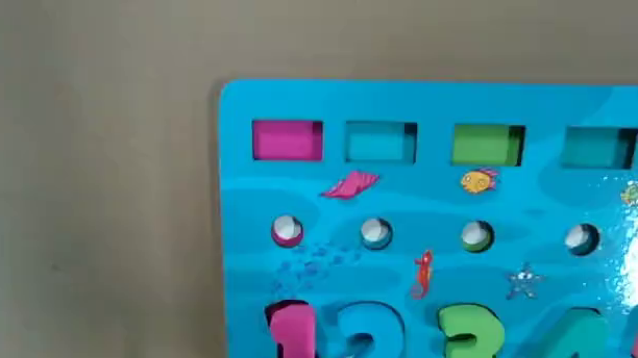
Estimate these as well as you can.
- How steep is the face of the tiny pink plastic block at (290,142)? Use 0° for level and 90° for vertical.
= 2°
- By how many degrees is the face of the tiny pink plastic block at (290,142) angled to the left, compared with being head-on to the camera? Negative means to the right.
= 6
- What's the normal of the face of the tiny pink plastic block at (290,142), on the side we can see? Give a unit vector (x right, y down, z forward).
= (-0.03, 0.04, -1.00)
